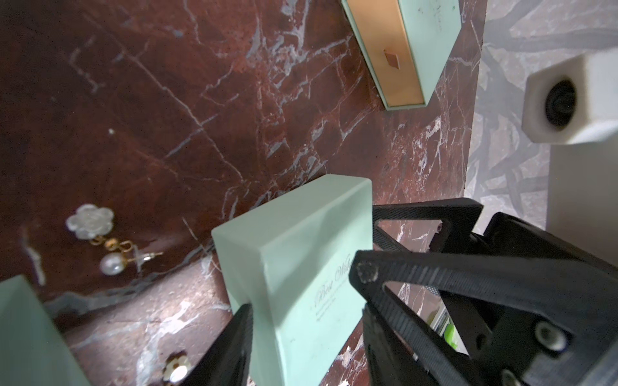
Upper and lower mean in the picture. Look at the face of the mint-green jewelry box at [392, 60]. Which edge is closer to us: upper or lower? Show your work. Normal (right, down, forward): x=-0.49, y=0.84, z=-0.23
Result: upper
